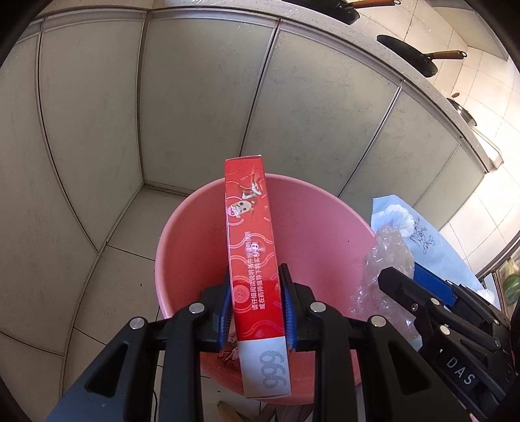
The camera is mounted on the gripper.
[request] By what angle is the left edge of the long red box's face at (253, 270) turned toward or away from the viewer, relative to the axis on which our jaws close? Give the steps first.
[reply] Normal (right, down, forward): [0.04, -0.41, -0.91]
Line between the fingertips: [1.00, 0.01, 0.02]
Result: 1° toward the viewer
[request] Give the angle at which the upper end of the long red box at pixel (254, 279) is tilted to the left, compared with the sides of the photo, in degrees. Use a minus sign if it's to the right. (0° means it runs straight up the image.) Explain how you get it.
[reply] Ends: upper (242, 156); lower (268, 398)
Result: 6
